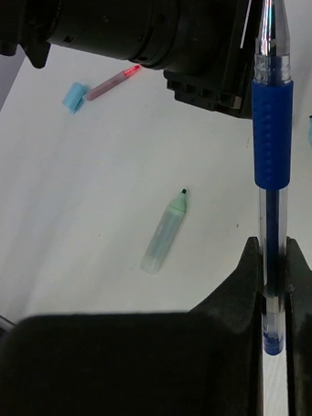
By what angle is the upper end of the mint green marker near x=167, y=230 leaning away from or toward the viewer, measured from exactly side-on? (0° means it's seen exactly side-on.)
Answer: toward the viewer by 8 deg
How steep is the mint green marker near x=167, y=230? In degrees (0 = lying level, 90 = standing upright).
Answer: 1 deg
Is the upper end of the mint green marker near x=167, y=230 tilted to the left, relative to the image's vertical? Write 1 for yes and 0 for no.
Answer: 0
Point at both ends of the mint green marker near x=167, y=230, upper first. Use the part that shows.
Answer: x=186, y=189 and x=147, y=272
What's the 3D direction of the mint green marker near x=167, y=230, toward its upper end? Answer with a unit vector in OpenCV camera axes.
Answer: (0.40, -0.91, -0.09)
